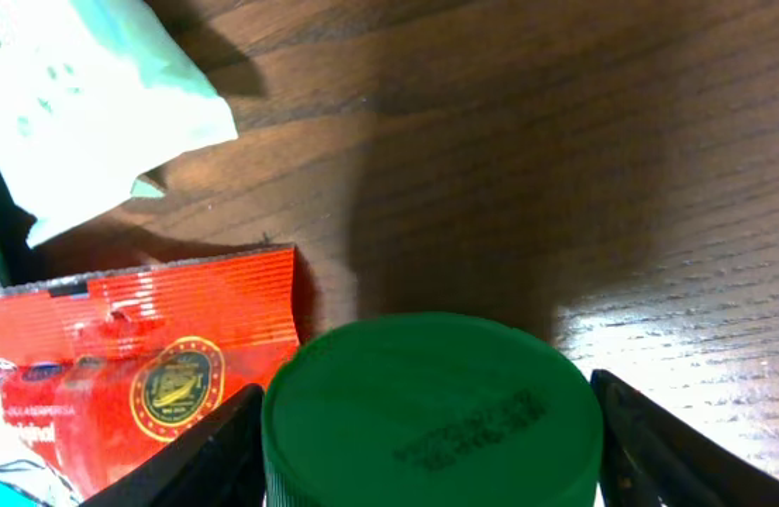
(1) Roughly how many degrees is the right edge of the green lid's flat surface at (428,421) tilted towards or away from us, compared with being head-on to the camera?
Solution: away by 3°
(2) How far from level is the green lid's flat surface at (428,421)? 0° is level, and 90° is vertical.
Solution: 74°
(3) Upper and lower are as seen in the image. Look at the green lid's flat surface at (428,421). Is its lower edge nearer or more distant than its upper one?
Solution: nearer
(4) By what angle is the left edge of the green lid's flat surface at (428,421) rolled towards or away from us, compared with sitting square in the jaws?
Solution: towards by 2°
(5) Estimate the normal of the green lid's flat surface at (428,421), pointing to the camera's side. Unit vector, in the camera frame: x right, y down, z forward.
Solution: [0.00, -0.83, -0.56]
